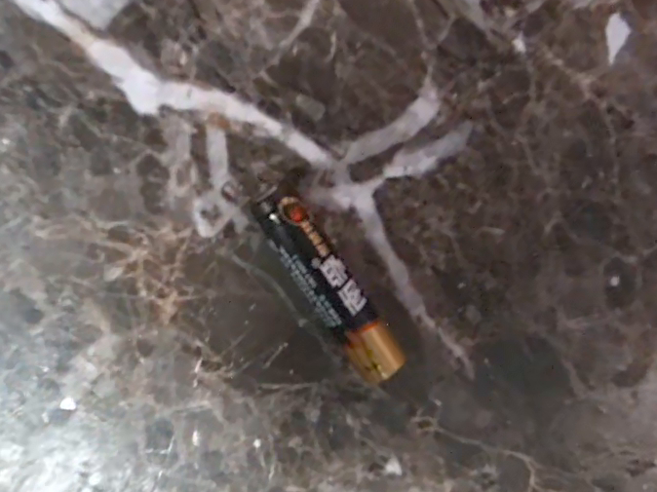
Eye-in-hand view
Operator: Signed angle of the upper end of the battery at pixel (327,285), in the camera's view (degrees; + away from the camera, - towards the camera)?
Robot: -14
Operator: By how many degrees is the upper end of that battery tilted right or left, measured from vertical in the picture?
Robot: left by 34 degrees
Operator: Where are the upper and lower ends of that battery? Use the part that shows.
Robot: (265,194) and (390,378)
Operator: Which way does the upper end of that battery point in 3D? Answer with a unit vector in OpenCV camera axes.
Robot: x=-0.57, y=-0.80, z=-0.19
